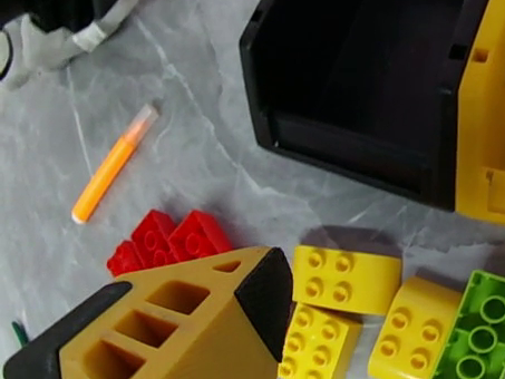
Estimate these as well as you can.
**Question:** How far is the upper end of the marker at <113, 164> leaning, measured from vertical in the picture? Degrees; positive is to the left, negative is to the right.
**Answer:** -34

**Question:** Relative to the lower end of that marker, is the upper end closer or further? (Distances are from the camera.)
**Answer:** closer

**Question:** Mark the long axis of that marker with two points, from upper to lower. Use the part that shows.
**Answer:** <155, 106> and <76, 222>

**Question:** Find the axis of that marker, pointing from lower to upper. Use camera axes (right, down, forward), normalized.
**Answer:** x=0.63, y=-0.74, z=-0.22

